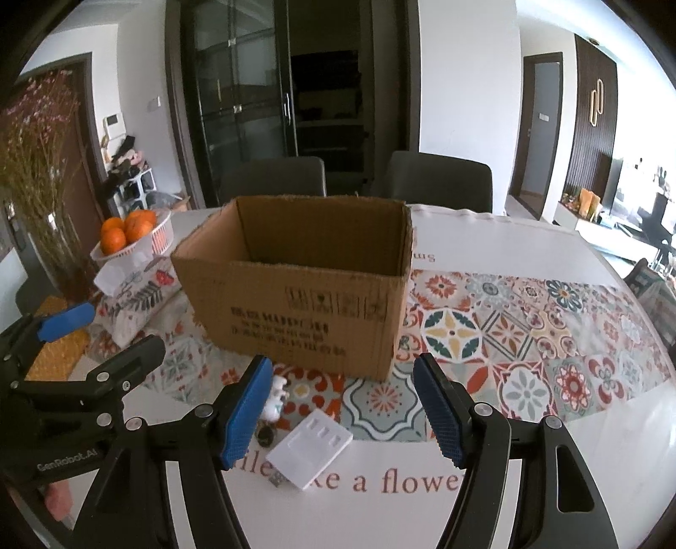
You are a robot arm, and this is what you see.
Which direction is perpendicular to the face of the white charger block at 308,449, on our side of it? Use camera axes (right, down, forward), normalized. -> (-0.03, -0.78, -0.63)
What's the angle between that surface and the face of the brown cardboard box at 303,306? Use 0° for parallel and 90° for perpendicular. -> 89 deg
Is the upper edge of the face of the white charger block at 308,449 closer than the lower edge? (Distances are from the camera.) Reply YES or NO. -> NO
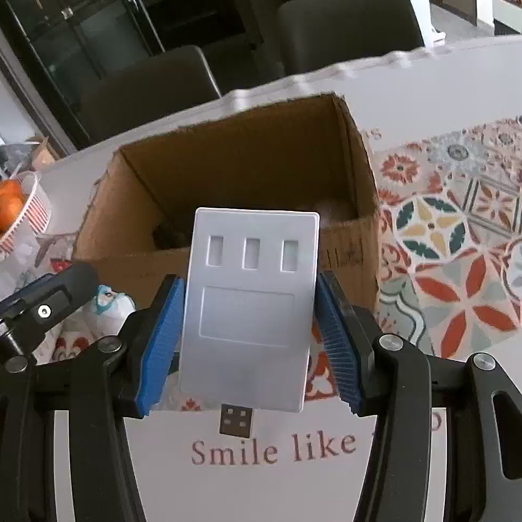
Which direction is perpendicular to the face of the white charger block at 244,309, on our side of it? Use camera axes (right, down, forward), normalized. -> (-0.10, -0.10, -0.99)
